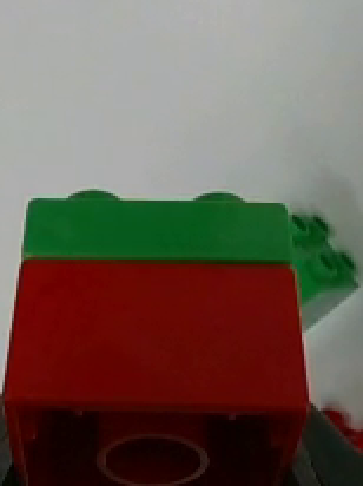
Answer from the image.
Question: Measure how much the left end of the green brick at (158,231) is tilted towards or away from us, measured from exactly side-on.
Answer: 2° towards us

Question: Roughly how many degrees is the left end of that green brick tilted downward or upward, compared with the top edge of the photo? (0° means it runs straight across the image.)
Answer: 1° upward

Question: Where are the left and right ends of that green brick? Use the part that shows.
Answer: (24,228) and (292,233)

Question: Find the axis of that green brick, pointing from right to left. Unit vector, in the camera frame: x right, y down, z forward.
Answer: [-1.00, -0.02, -0.05]

